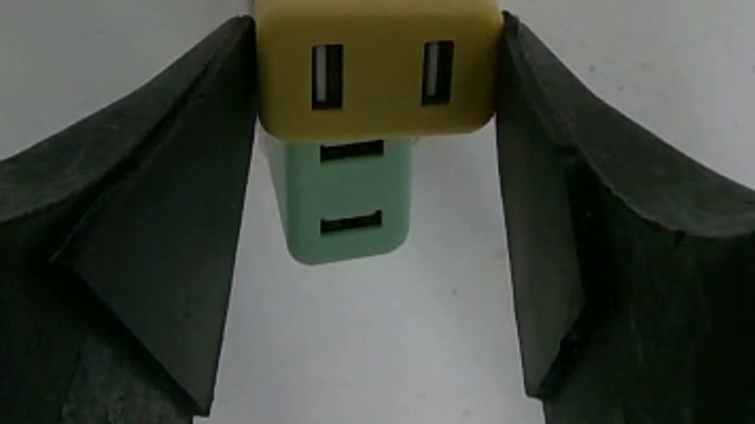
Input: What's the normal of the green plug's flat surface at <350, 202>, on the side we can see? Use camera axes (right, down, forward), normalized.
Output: x=0.22, y=0.64, z=-0.74
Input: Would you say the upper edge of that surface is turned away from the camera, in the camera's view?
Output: no
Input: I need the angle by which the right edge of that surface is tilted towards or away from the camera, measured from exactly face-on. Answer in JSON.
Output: {"direction": "away", "degrees": 15}
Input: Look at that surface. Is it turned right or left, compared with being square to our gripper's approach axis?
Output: right
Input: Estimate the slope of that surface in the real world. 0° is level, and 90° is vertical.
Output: 1°
